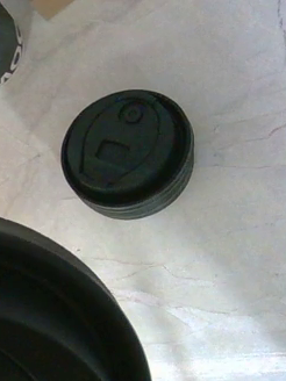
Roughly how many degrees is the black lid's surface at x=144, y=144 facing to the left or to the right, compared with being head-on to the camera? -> To the left by 9 degrees.
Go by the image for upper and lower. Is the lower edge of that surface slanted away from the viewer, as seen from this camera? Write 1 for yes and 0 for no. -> 0
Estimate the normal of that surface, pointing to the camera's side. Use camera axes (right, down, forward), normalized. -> [-0.13, -0.28, -0.95]
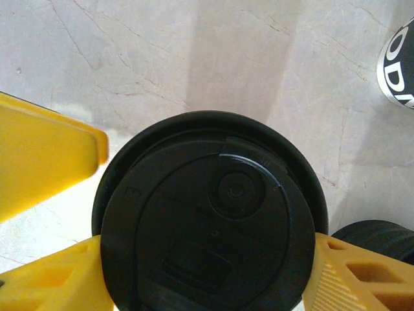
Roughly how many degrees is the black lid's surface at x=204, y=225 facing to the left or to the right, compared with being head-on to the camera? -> 0 degrees.
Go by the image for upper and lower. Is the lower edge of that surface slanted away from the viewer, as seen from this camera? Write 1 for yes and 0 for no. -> 1
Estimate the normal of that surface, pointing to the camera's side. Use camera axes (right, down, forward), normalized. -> [0.00, 0.07, -1.00]
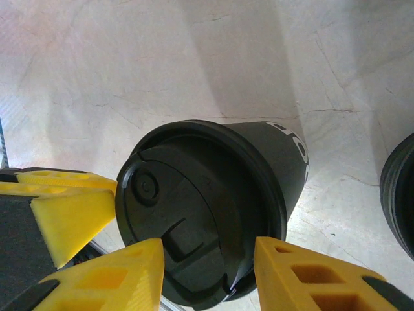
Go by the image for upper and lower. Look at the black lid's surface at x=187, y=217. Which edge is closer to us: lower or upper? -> The upper edge.
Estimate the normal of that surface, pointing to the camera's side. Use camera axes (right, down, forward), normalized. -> [-0.54, 0.14, -0.83]
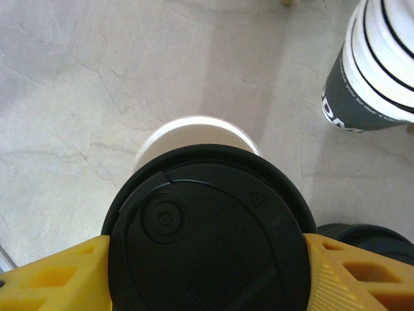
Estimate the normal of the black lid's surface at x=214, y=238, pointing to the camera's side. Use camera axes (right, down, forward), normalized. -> [-0.07, -0.17, -0.98]
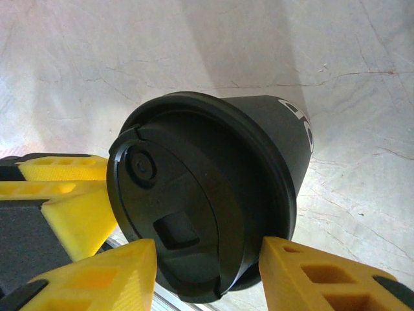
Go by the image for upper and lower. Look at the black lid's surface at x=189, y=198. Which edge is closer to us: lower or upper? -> The upper edge.
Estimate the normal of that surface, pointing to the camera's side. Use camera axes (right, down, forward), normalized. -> [-0.55, 0.27, -0.79]
